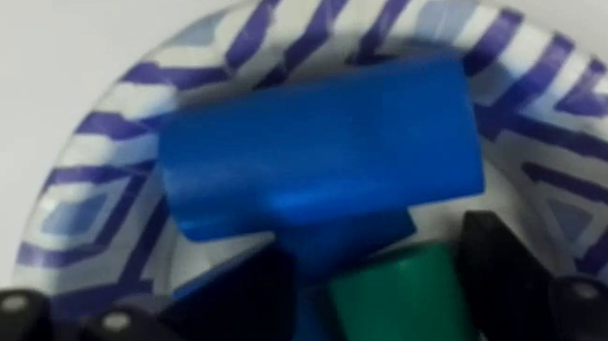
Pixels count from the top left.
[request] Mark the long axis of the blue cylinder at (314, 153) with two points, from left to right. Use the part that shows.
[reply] (163, 183) and (475, 122)
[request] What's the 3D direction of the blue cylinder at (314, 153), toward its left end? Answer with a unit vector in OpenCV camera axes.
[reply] x=-0.98, y=0.19, z=0.08
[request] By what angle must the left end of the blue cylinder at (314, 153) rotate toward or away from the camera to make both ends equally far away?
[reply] Turn it toward the camera by 4°
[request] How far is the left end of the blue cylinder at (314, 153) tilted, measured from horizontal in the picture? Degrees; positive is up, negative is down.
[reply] -11
